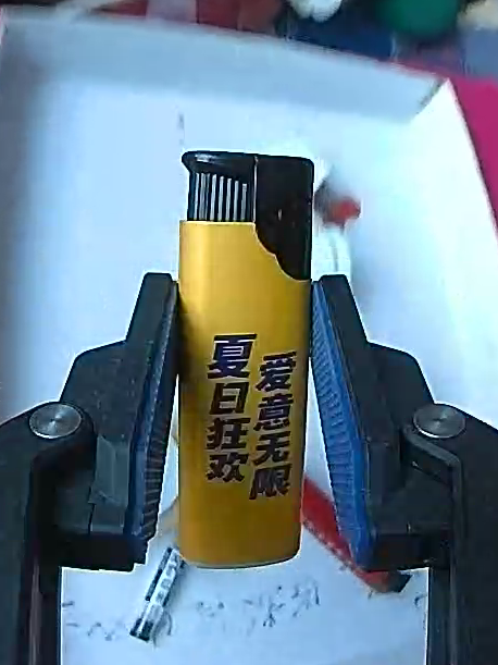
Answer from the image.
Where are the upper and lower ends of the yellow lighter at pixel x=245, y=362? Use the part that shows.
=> x=252, y=151 and x=236, y=571
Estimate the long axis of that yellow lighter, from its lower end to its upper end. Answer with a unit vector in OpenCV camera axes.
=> x=0.04, y=-0.98, z=-0.17
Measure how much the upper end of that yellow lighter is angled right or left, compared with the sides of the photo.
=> Right by 2 degrees
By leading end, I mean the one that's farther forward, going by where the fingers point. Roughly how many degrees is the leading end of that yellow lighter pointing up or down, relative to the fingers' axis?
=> Up by 68 degrees
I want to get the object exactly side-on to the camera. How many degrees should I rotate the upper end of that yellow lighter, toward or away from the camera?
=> Turn it away from the camera by 14 degrees
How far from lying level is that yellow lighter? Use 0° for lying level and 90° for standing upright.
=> 26 degrees
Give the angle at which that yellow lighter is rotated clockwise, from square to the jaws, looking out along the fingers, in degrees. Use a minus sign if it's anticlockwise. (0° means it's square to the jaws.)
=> 2
